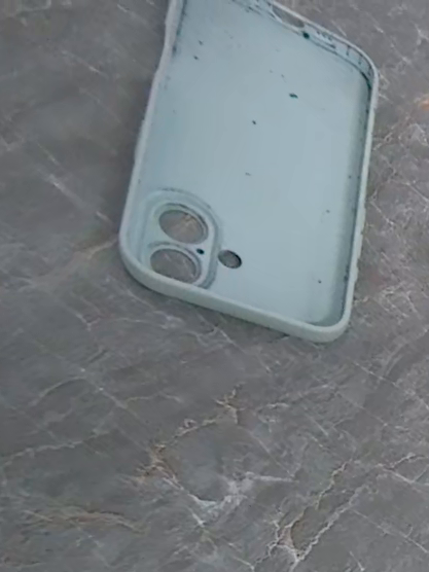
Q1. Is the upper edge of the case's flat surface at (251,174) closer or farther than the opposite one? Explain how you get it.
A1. Normal (right, down, forward): (0.06, -0.52, -0.85)
Result: Farther.

